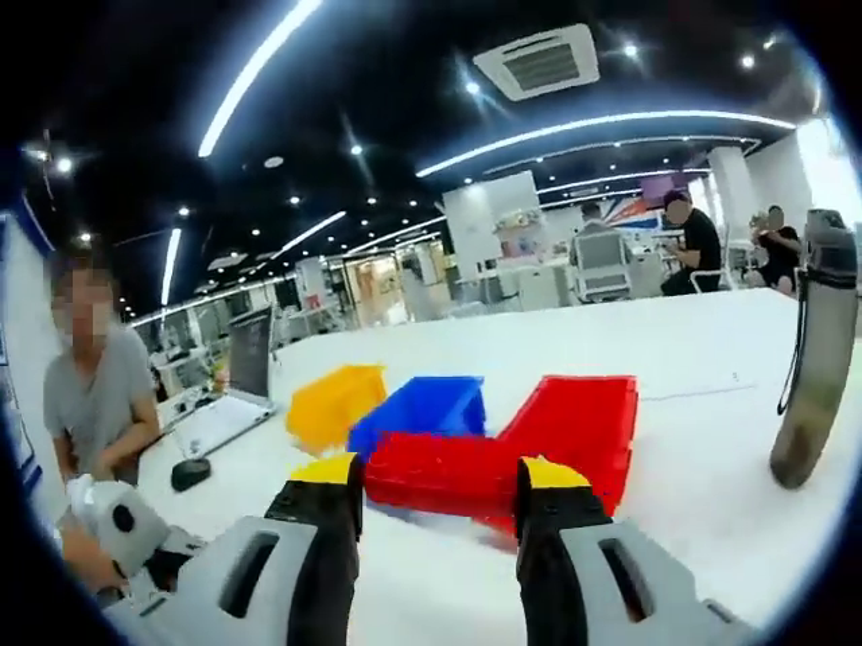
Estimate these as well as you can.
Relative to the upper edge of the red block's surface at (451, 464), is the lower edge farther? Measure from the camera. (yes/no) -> No
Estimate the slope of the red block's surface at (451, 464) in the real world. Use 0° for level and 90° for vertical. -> 10 degrees
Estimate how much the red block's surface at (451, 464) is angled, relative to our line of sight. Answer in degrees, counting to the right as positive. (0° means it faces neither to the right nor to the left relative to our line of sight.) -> -5
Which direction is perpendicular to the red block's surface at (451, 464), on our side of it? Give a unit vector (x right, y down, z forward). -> x=-0.09, y=-0.96, z=-0.27
